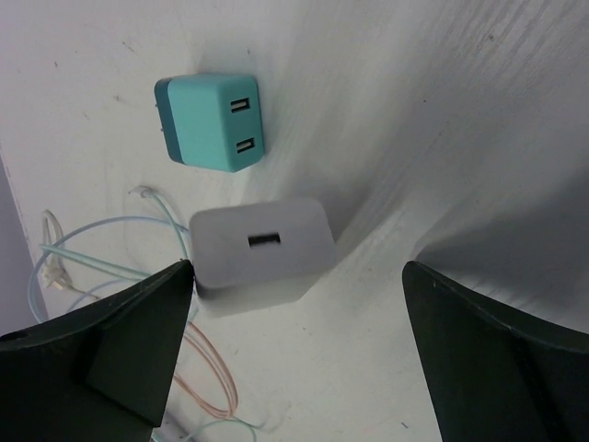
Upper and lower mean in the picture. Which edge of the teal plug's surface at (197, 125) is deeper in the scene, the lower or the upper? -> the lower edge
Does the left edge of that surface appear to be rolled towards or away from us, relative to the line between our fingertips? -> away from us
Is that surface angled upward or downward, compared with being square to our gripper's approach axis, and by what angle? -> 20° upward
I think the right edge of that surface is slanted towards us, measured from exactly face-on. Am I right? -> yes
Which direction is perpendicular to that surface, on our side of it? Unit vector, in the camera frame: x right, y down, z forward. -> [-0.51, 0.43, -0.74]
